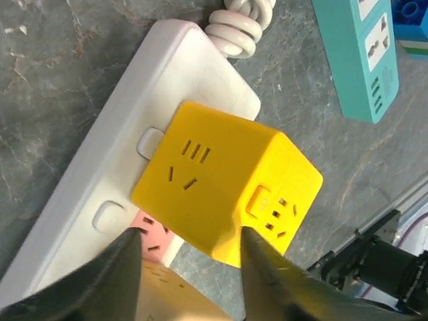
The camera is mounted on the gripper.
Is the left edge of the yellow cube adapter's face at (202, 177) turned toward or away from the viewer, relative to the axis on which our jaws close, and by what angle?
away from the viewer by 35°
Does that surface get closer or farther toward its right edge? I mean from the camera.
closer
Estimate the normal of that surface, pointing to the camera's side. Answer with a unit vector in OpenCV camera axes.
x=-0.53, y=-0.36, z=-0.77
